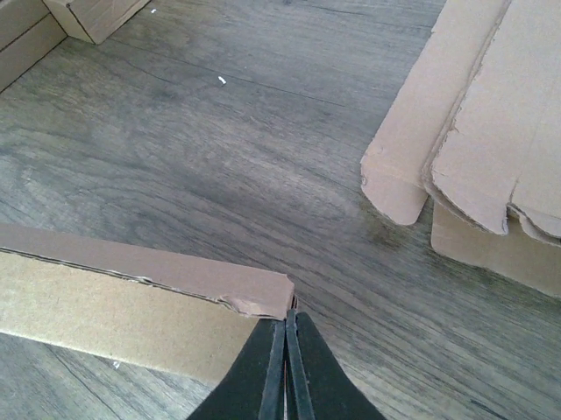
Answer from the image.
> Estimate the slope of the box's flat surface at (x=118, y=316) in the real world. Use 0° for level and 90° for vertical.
15°
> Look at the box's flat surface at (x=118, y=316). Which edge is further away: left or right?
Left
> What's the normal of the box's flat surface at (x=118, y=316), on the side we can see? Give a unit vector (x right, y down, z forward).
x=-0.19, y=-0.23, z=-0.95
